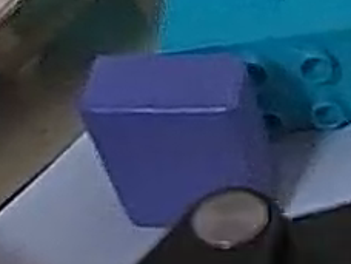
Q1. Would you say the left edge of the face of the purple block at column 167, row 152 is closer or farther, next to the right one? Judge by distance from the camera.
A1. farther

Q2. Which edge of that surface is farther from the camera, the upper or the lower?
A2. lower

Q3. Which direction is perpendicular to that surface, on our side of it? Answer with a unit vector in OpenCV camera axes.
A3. x=-0.17, y=0.68, z=-0.71

